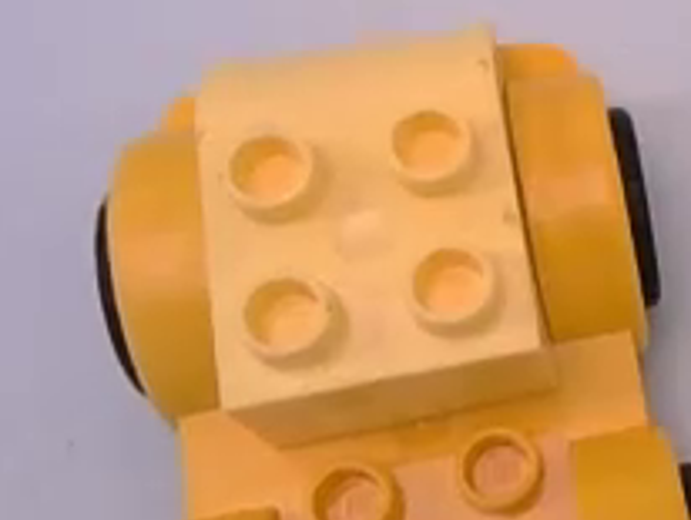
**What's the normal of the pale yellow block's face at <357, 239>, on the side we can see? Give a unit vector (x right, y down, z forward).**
[-0.20, -0.31, -0.93]

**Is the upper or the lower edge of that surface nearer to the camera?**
The lower edge

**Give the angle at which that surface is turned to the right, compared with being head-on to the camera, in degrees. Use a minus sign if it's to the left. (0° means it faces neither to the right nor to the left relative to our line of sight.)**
-12

